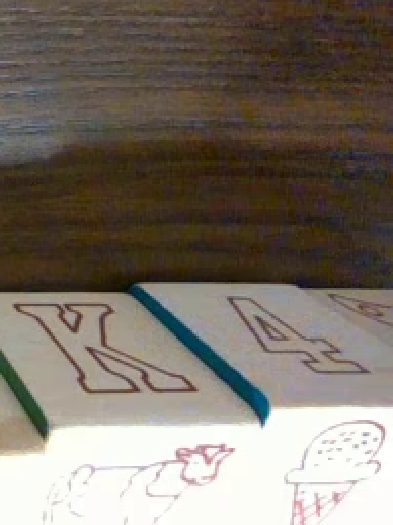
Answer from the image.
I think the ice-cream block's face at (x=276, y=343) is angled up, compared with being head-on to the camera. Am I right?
yes
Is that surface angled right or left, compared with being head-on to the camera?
right
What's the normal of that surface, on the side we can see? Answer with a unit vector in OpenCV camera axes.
(0.31, -0.86, -0.39)
